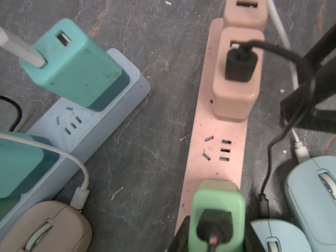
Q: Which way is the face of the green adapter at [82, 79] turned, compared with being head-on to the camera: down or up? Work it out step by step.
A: Normal (right, down, forward): [0.64, 0.63, -0.44]
Result: down
